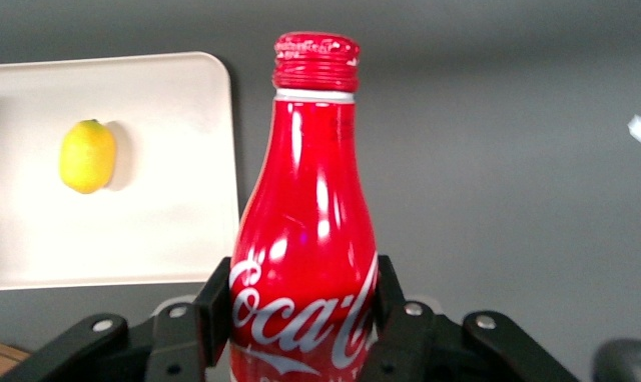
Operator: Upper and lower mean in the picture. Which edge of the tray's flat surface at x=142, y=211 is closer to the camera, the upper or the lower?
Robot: upper
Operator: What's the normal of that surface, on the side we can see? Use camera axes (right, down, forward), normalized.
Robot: (-0.04, 0.16, -0.99)
